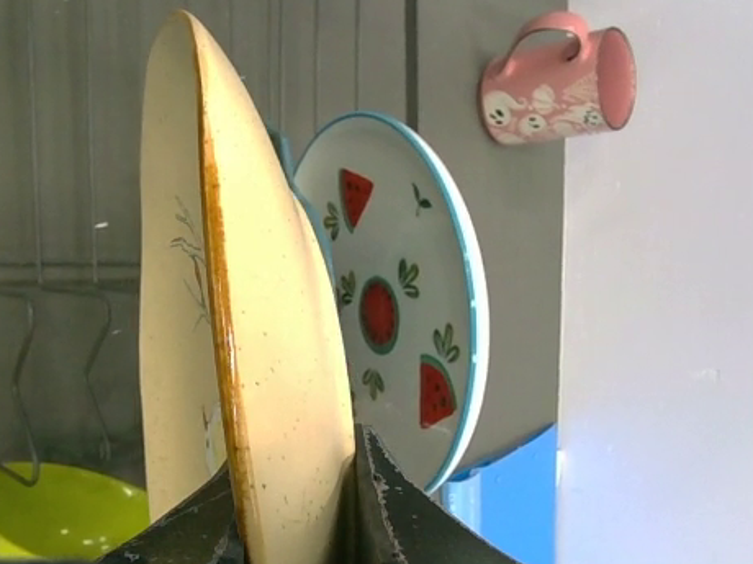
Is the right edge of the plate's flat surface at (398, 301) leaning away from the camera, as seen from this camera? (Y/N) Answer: N
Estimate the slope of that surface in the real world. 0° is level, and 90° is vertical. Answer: 72 degrees
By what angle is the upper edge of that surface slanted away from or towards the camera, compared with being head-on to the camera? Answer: 6 degrees towards the camera
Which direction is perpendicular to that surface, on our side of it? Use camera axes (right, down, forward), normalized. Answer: [-0.86, 0.04, -0.51]
